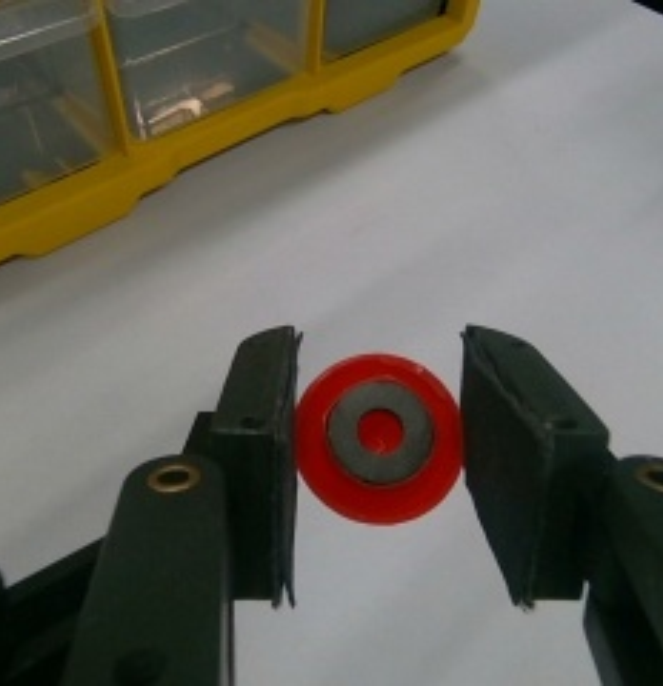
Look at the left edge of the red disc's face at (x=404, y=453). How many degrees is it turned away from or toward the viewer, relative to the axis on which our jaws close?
Toward the viewer by 7 deg
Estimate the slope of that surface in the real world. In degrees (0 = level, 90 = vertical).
32 deg
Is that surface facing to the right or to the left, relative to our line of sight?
To the right
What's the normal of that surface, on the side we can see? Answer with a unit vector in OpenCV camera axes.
[0.15, -0.06, -0.99]
